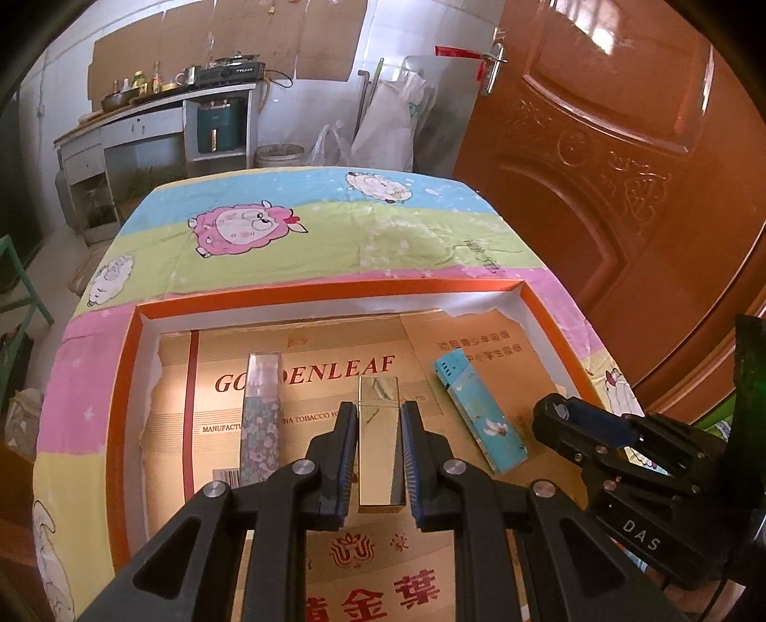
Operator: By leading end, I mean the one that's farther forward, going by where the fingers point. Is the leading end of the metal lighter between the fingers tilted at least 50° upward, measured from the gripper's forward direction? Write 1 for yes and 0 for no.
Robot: 0
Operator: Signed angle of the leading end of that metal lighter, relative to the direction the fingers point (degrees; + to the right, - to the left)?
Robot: -1
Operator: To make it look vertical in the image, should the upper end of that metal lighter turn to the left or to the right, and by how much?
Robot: Turn it right by 1°.
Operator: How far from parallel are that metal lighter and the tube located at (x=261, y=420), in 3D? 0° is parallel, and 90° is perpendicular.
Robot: 8°.
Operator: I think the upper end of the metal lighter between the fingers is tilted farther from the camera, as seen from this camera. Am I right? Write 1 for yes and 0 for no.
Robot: 1
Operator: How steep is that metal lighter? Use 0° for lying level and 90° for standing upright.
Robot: 1°.
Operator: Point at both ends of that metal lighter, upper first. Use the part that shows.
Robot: (x=379, y=374) and (x=381, y=509)
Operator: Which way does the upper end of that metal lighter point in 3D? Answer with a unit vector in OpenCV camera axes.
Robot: (-0.02, -0.73, 0.69)
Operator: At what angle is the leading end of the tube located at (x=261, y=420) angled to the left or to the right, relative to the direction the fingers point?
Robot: Left by 11°.
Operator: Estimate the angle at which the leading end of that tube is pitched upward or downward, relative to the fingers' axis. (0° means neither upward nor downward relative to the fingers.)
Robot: Up by 35°.
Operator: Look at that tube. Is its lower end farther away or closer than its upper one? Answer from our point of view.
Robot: Closer.
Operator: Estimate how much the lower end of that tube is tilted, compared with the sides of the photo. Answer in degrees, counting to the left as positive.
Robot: 2
